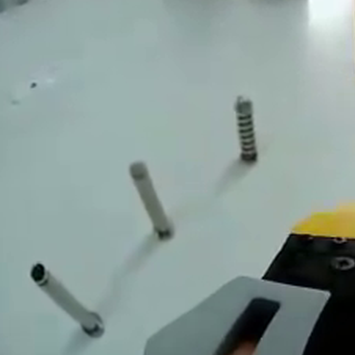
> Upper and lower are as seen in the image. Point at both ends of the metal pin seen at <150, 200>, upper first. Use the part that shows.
<135, 162> and <168, 238>
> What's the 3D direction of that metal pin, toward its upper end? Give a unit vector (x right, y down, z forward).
(-0.22, -0.72, -0.65)
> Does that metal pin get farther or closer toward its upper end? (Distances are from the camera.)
closer
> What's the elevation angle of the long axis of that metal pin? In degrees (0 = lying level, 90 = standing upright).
90°
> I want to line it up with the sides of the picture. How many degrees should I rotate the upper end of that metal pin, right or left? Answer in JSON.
{"turn": "right", "degrees": 24}
